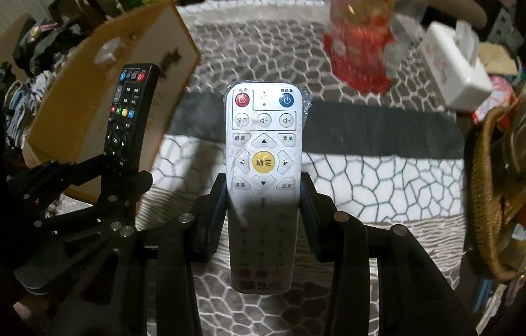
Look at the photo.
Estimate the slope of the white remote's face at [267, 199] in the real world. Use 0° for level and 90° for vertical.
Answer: 24°
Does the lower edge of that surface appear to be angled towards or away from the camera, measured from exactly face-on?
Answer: Away
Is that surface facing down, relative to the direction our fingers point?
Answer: No
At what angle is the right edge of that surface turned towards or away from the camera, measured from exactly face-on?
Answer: 0°
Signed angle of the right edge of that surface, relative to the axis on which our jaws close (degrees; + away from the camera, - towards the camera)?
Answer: -1
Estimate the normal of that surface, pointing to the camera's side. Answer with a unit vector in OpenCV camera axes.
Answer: [-0.01, 0.11, -0.99]
